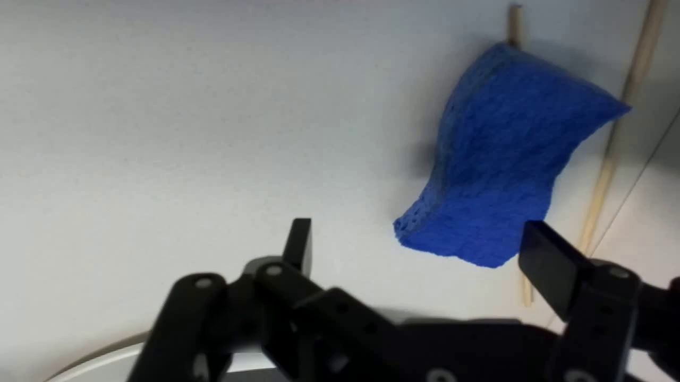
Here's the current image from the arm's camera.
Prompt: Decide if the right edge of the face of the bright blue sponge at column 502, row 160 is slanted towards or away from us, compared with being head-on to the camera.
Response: Away.

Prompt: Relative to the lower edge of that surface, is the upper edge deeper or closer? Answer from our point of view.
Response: Closer.

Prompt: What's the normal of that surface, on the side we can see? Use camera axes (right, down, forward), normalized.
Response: [0.08, 0.58, -0.81]

